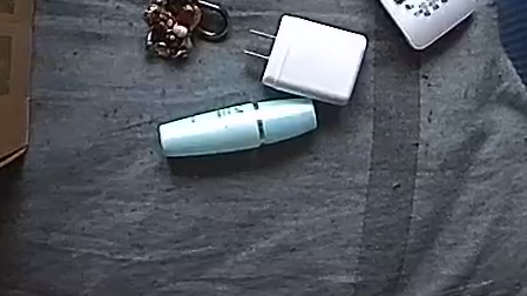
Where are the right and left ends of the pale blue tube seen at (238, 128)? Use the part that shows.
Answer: (316, 113) and (159, 141)
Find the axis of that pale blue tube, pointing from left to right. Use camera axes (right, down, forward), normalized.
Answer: [0.98, -0.19, 0.03]
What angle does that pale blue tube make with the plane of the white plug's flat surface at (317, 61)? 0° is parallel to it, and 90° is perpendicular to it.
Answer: 2°.
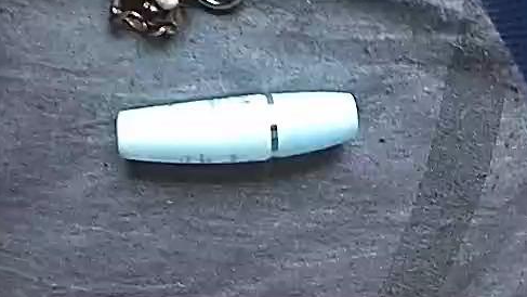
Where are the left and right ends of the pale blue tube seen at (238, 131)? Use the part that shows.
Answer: (116, 136) and (359, 116)
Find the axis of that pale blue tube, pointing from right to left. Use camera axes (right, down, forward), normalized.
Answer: [-0.99, 0.09, -0.08]
